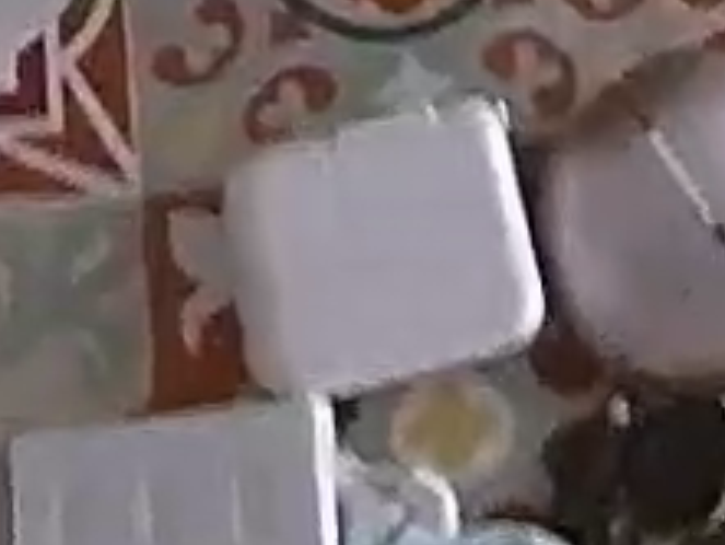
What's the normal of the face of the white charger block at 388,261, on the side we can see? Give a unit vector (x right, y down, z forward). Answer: [0.10, -0.08, -0.99]
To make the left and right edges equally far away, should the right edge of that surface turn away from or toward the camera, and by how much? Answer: turn it toward the camera by 6°
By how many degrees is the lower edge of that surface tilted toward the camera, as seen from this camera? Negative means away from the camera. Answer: 5
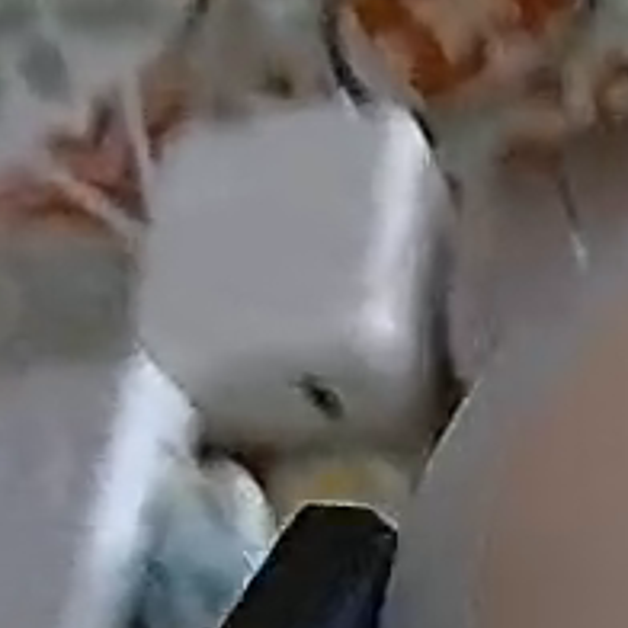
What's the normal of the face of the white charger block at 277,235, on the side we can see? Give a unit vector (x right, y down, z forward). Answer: [-0.33, -0.49, -0.80]
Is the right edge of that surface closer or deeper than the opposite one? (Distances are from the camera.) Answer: closer
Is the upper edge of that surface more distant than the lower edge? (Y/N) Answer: Y
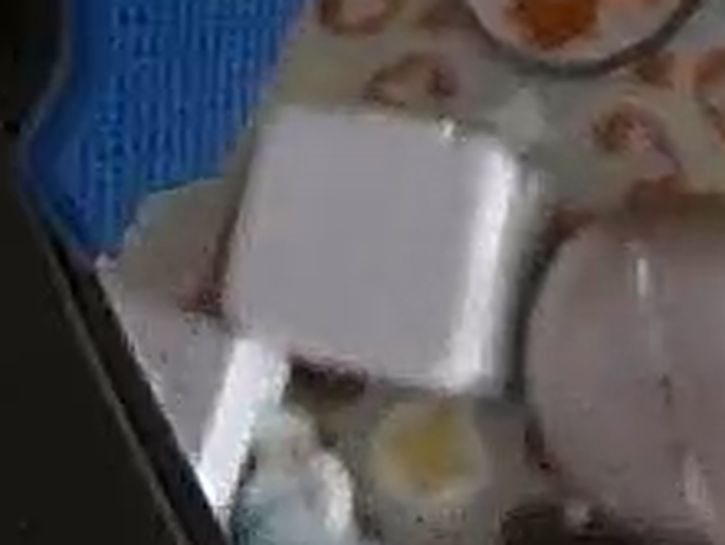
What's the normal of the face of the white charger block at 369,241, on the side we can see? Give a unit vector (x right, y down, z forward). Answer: [-0.35, -0.14, -0.93]
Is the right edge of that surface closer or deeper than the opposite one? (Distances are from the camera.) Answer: closer
